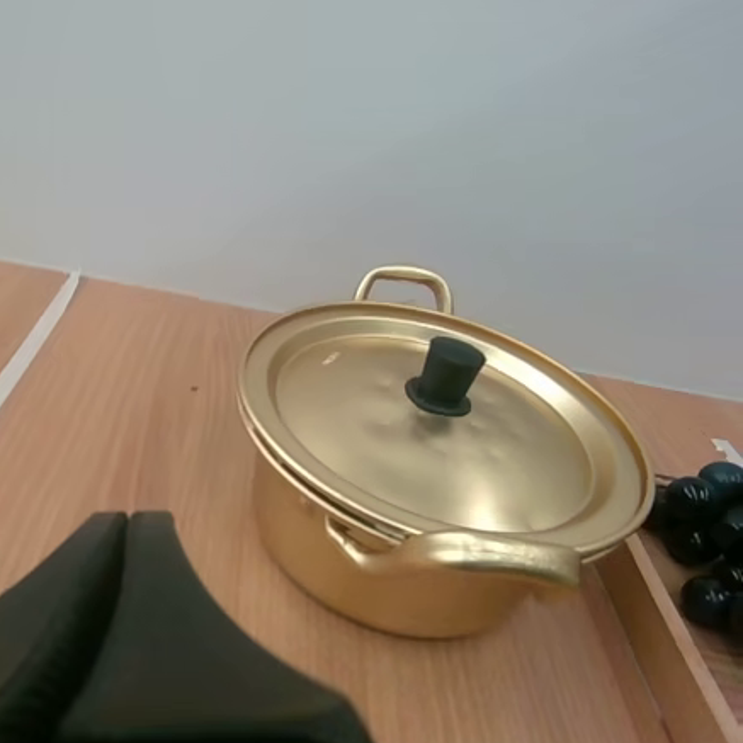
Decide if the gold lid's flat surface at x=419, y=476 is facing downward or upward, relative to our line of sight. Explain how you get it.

Normal (right, down, forward): [0.25, -0.83, -0.51]
Result: Up.

